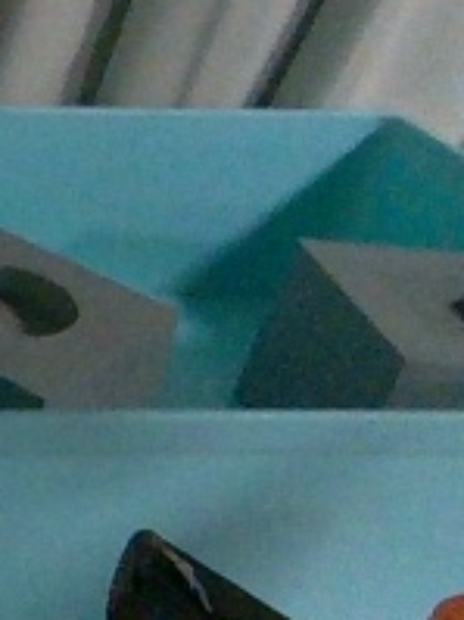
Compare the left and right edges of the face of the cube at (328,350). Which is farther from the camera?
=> left
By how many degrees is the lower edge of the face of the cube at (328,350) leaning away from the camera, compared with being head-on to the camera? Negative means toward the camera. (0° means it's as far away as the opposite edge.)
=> -5
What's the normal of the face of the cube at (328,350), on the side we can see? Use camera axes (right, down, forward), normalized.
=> x=-0.85, y=-0.06, z=-0.52
